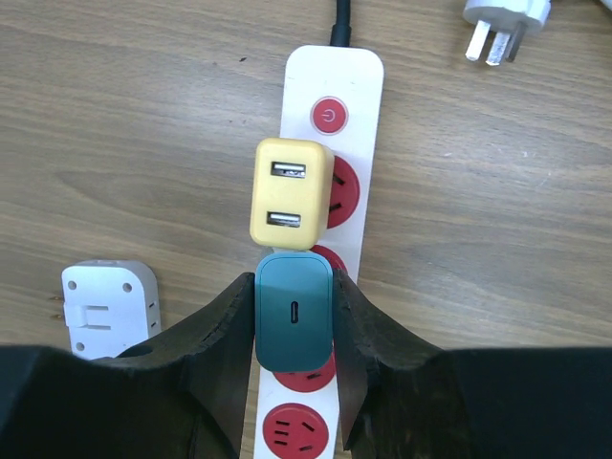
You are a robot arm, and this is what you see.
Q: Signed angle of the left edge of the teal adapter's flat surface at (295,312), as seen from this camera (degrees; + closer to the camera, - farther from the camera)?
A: -1
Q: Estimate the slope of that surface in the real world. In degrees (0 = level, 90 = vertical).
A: 13 degrees
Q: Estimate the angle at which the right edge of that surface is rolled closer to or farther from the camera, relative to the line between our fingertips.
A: Farther by 1 degree
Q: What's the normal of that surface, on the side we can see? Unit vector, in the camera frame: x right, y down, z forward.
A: [0.01, -0.01, -1.00]
